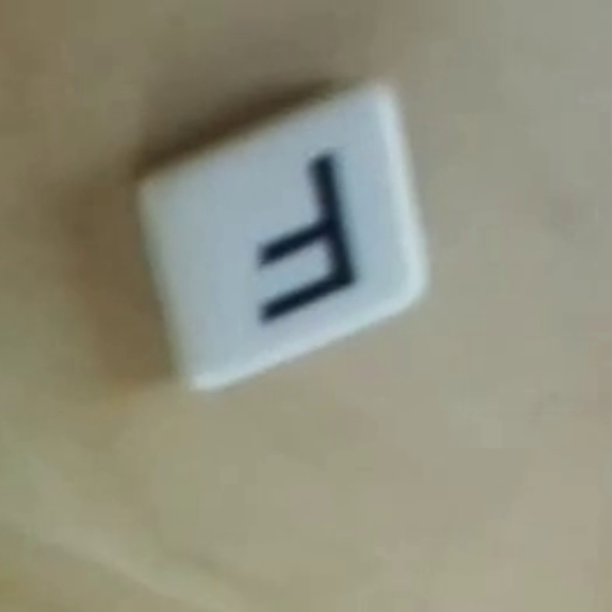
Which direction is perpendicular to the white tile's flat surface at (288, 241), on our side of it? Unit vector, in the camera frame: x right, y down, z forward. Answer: [0.42, 0.16, -0.89]
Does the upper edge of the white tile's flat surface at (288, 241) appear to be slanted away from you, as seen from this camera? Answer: no
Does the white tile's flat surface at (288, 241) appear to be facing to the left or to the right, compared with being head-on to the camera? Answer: right
